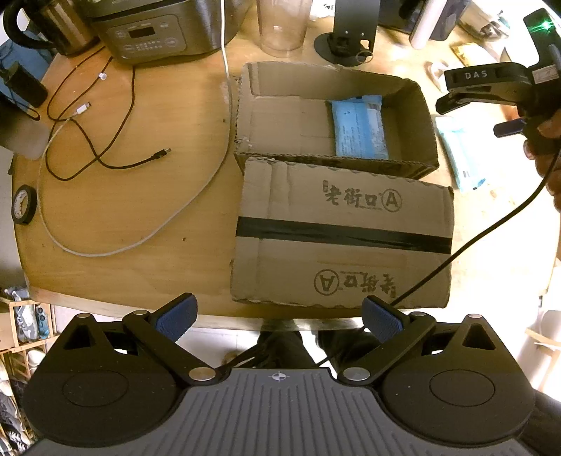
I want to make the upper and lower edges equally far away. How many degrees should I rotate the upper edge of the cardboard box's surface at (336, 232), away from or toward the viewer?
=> turn it 7 degrees toward the viewer
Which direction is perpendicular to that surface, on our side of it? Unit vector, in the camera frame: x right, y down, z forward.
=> x=0.05, y=-0.14, z=-0.99
